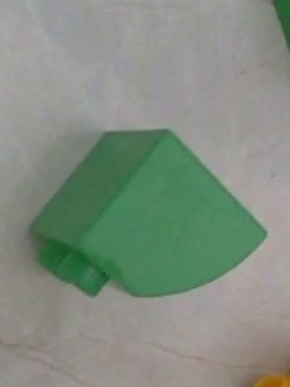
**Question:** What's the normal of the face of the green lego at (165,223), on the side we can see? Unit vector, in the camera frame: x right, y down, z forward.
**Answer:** x=0.40, y=0.04, z=-0.92

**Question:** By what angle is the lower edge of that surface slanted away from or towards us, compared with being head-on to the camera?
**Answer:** away from us by 5 degrees

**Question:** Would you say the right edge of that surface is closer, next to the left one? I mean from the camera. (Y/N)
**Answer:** N

